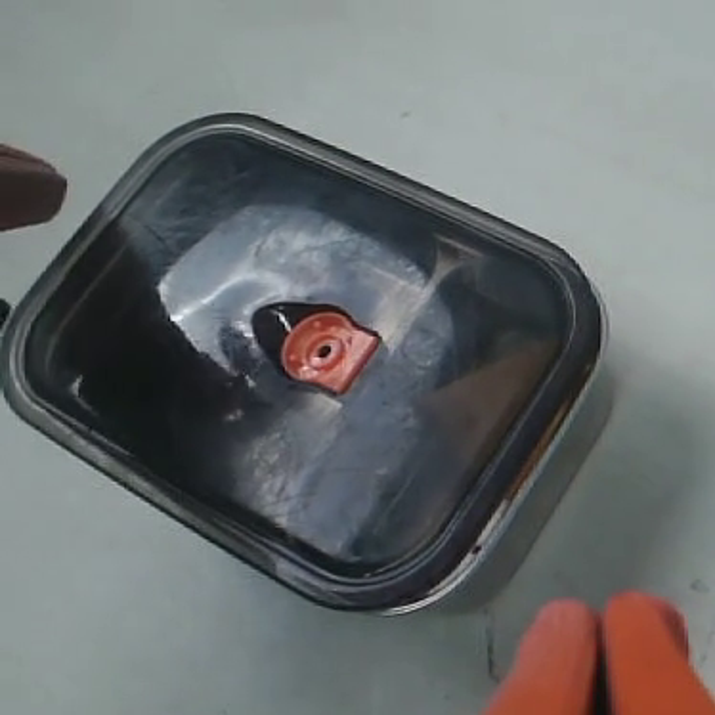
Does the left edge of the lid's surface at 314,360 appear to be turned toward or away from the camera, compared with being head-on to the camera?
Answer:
Away
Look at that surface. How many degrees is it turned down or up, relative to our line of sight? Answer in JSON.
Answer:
{"direction": "up", "degrees": 28}
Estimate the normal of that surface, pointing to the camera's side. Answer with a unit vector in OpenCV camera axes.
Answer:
[-0.41, -0.43, -0.80]
